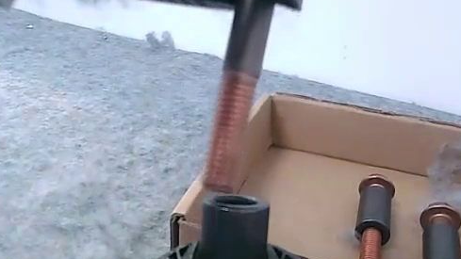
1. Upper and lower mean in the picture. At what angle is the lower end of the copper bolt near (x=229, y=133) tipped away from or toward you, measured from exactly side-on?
4 deg away
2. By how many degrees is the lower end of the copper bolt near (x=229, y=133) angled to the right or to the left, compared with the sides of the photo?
12 deg left
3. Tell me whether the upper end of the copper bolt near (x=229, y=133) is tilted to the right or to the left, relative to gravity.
right
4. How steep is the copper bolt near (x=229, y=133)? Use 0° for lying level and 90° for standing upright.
66 deg
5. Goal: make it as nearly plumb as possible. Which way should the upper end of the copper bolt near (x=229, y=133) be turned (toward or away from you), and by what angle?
turn it 23 deg toward me
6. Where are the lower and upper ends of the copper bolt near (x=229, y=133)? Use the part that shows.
(x=216, y=192) and (x=241, y=73)
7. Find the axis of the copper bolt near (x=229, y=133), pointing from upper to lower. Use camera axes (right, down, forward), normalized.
x=-0.21, y=0.98, z=0.06
